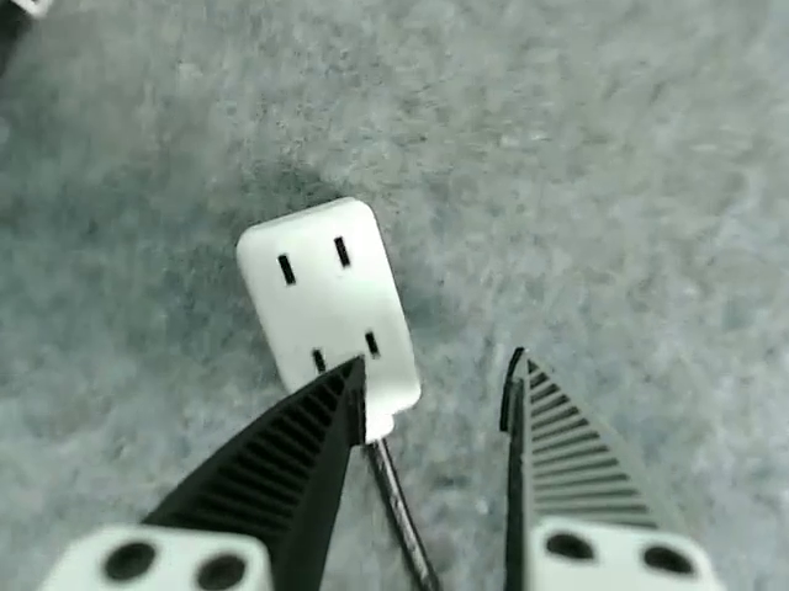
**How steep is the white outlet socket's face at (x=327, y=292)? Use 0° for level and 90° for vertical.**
8°

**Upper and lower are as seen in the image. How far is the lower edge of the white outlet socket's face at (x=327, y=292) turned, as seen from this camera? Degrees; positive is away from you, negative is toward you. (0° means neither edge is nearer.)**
10

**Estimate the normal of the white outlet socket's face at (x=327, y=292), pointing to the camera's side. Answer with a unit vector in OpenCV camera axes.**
x=0.15, y=0.17, z=-0.97

